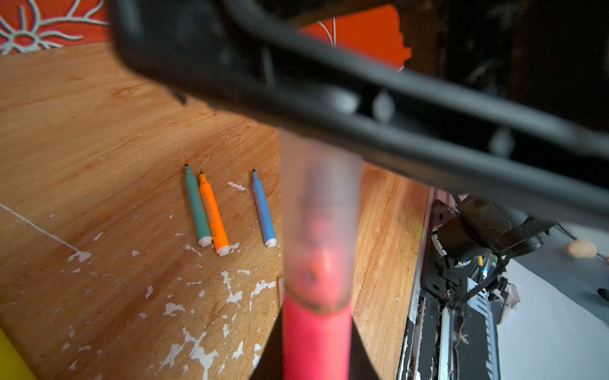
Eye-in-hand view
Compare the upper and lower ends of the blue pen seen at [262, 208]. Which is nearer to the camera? lower
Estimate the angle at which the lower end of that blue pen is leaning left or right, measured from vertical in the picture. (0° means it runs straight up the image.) 14° right
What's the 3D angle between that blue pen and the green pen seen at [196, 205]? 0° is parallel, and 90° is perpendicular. 7°
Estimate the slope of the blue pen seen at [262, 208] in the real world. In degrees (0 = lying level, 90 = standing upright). 0°
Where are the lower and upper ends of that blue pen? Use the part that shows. [272, 247] and [253, 169]
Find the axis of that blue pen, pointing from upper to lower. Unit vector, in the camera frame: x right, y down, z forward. (0.32, 0.80, -0.51)
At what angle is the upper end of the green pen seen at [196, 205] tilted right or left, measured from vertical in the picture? 13° left
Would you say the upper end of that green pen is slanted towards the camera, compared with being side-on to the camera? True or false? false
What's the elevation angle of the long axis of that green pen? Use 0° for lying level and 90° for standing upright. 0°
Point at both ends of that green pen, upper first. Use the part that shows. [187, 164] and [206, 246]
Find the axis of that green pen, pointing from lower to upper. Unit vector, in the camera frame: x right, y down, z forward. (-0.43, -0.78, 0.45)
